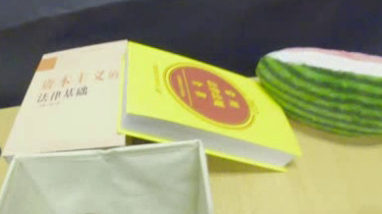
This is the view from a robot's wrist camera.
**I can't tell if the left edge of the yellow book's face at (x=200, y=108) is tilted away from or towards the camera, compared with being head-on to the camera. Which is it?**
Towards

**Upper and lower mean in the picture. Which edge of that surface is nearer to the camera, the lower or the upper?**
Lower

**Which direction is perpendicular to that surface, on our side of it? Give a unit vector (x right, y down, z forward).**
[0.44, -0.70, -0.56]

